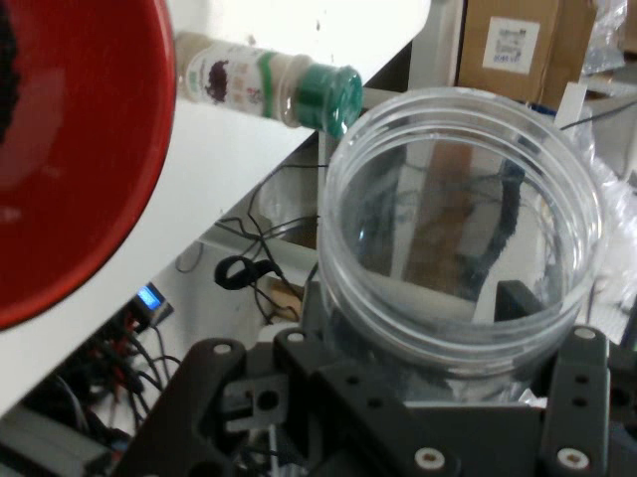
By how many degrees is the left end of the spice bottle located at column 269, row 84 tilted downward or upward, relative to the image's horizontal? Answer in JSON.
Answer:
{"direction": "up", "degrees": 15}
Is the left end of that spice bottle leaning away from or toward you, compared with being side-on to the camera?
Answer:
away
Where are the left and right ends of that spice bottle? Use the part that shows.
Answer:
column 172, row 59 and column 361, row 108
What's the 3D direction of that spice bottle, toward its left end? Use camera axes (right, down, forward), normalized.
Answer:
(-0.89, -0.31, 0.34)
